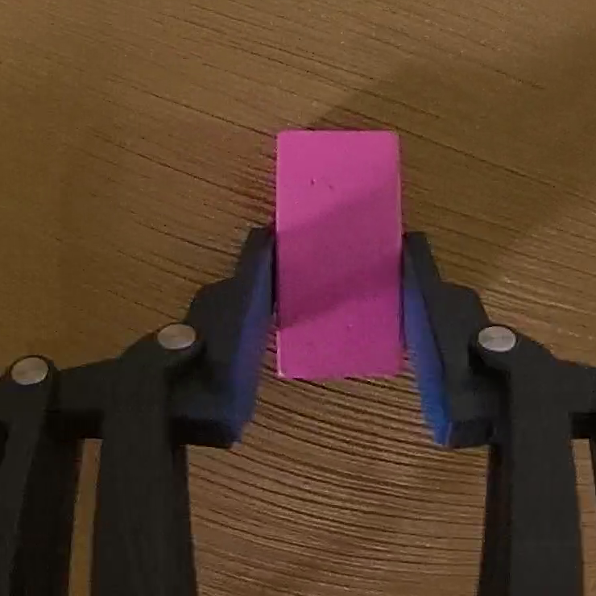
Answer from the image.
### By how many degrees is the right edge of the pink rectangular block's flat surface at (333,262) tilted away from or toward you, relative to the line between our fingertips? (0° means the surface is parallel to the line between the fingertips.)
Away by 2°

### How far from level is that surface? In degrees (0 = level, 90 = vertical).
4°

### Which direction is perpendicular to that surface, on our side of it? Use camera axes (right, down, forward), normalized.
[-0.03, 0.16, -0.99]

